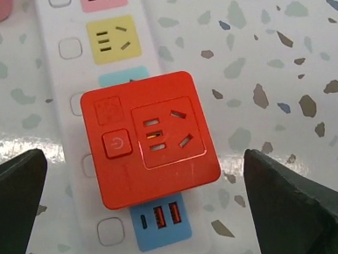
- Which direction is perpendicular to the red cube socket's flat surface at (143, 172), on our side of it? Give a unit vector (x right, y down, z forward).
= x=0.14, y=-0.21, z=-0.97
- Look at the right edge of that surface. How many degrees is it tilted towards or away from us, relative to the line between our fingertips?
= away by 6 deg
